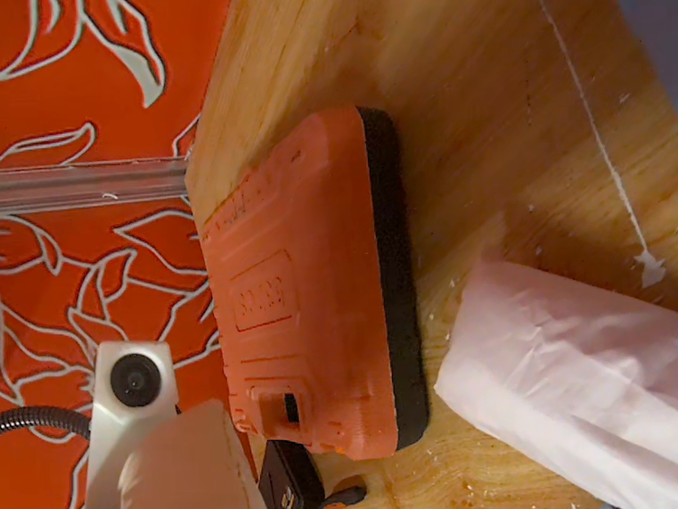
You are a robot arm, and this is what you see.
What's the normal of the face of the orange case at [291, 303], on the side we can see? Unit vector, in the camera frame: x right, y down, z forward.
[-0.87, 0.09, -0.48]
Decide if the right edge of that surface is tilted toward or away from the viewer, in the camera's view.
Toward the viewer.
